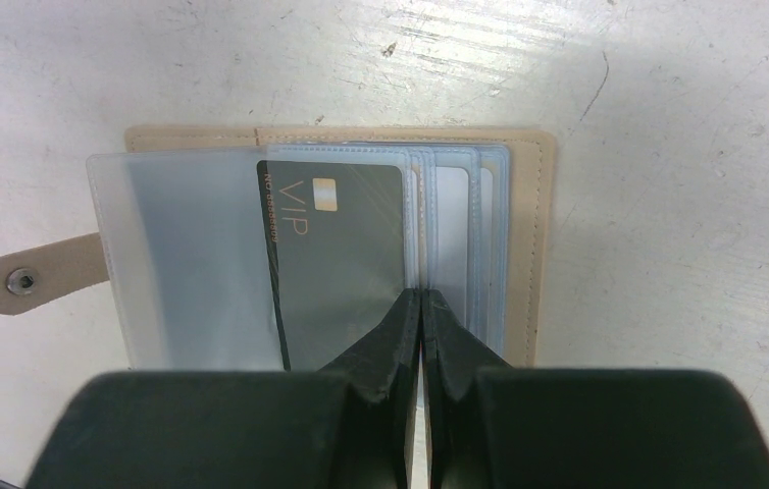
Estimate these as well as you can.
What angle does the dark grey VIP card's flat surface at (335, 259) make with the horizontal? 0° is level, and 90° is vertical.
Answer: 1°
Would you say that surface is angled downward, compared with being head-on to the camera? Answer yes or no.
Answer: yes
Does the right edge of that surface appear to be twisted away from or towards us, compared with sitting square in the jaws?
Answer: towards
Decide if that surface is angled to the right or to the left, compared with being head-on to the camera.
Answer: left
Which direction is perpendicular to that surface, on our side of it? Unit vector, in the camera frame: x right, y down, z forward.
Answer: (-0.31, 0.34, -0.89)
